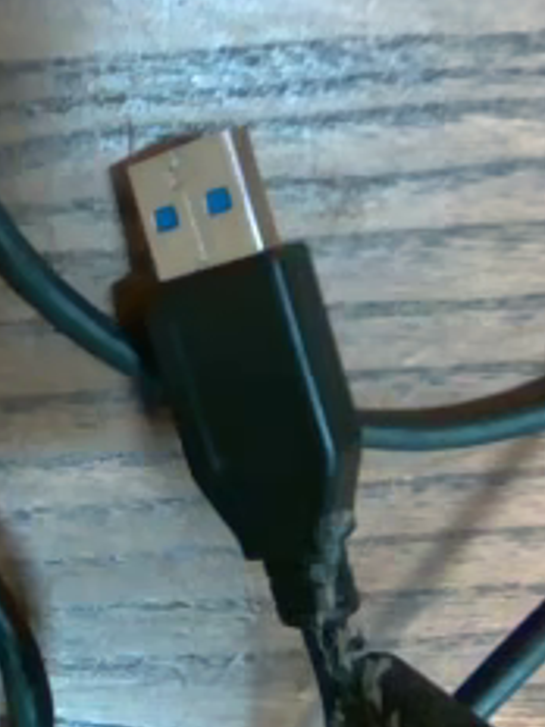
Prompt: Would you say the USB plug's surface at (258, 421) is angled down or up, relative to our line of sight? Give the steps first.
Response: Normal (right, down, forward): (-0.07, 0.21, -0.97)
Result: down

